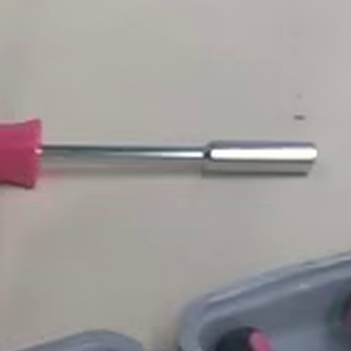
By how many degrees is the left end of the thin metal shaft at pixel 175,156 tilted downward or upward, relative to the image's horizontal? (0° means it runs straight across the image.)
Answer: up by 1°
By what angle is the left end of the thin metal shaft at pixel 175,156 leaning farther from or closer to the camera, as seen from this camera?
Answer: farther by 1°
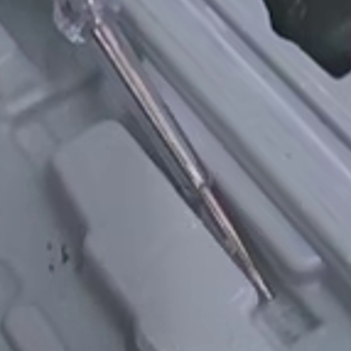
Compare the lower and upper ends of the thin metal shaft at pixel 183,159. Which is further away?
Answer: upper
